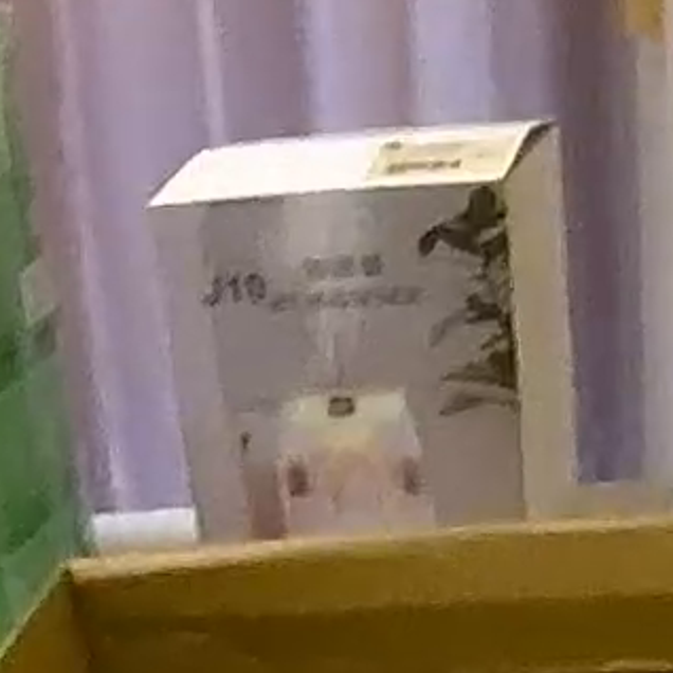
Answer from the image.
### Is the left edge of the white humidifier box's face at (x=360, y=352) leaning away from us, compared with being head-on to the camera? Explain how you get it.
Normal (right, down, forward): [-0.27, 0.27, -0.93]
Result: yep

